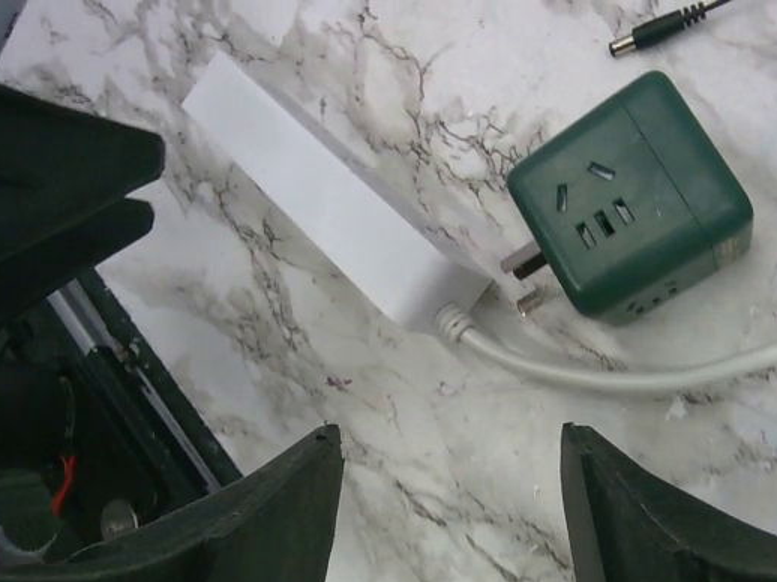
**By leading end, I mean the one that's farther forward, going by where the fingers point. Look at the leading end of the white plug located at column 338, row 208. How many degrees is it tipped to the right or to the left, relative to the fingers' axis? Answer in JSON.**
{"direction": "left", "degrees": 42}

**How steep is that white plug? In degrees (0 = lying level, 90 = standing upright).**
0 deg

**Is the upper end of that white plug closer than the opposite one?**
nope

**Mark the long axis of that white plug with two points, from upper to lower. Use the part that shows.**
column 201, row 69 and column 454, row 325

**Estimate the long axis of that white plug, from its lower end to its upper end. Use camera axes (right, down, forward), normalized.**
(-0.60, -0.63, 0.49)

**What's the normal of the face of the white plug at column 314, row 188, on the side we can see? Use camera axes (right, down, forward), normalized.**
(-0.52, -0.18, -0.84)

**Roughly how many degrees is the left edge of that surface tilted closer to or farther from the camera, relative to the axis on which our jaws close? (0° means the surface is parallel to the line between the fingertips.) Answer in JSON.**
{"direction": "farther", "degrees": 22}

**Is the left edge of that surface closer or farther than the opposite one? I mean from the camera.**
farther

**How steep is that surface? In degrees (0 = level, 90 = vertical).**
3 deg

